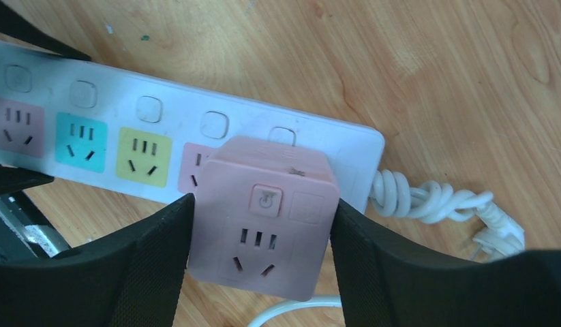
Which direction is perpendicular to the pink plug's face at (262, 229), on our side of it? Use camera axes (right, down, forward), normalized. x=-0.02, y=0.15, z=-0.99
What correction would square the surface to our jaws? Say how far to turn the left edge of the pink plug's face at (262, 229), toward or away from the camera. Turn it 2° toward the camera
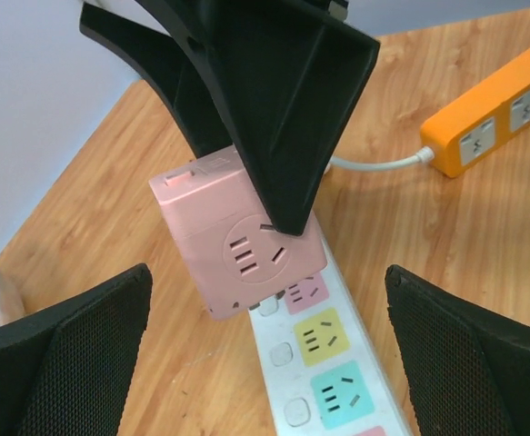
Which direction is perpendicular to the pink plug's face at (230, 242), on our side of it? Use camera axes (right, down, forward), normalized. x=0.27, y=0.28, z=-0.92
